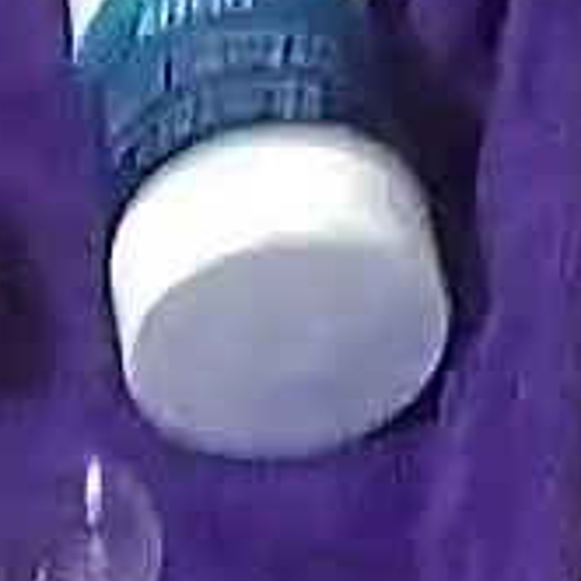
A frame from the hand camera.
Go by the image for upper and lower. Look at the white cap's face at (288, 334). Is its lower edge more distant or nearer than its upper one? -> more distant
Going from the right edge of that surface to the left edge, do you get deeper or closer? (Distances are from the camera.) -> closer
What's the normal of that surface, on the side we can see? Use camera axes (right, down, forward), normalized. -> x=0.15, y=0.67, z=-0.73
